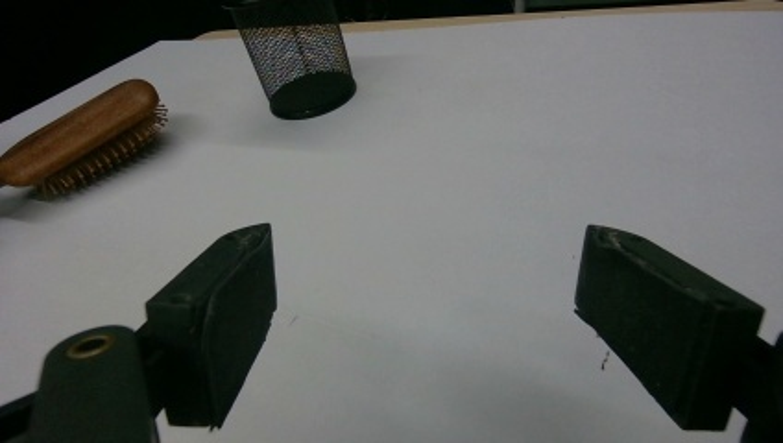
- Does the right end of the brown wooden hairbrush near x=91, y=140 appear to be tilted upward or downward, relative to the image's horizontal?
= Upward.
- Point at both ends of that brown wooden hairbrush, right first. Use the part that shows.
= x=159, y=94 and x=11, y=193
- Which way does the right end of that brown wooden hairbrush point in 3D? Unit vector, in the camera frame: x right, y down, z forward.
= [0.71, -0.66, 0.25]
